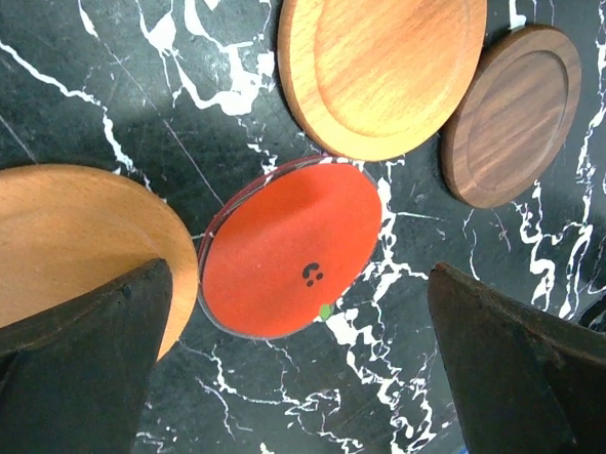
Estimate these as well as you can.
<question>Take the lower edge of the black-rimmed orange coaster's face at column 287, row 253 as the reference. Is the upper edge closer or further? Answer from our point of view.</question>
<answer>closer</answer>
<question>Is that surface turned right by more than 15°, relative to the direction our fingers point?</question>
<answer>yes</answer>
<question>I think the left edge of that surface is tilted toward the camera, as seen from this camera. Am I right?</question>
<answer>yes</answer>
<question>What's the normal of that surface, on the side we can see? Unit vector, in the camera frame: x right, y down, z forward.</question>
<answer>[0.47, 0.45, -0.75]</answer>
